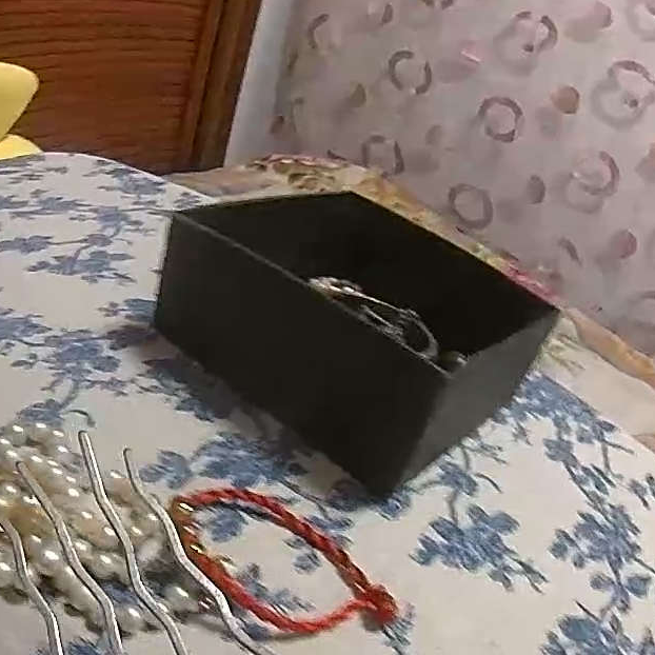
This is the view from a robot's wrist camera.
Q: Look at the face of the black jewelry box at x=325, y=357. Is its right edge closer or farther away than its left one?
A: Closer.
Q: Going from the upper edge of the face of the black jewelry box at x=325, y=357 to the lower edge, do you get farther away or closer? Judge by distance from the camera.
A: Farther away.
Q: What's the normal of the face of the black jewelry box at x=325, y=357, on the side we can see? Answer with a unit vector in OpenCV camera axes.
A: x=-0.59, y=0.23, z=-0.77
